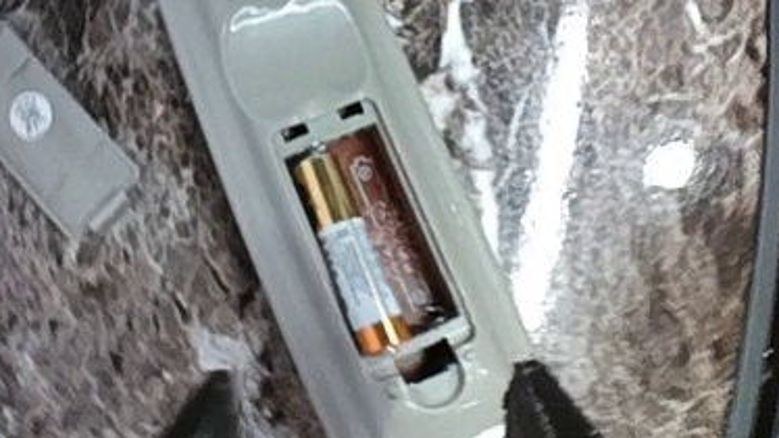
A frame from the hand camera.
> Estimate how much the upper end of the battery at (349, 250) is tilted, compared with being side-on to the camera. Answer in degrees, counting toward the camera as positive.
-2
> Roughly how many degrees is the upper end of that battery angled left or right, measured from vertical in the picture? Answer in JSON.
{"direction": "left", "degrees": 22}
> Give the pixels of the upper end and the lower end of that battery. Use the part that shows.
(310, 150) and (390, 350)
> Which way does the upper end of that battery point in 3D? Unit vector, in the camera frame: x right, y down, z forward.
[-0.38, -0.93, 0.05]
